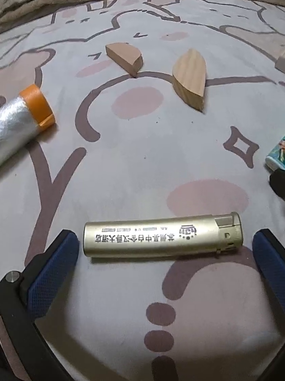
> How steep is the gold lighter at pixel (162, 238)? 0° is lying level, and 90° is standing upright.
0°
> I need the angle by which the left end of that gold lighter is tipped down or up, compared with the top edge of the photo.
4° down
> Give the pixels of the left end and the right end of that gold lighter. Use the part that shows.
(83, 240) and (242, 229)
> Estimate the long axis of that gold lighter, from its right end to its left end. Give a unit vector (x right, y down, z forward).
[-0.99, 0.07, 0.10]
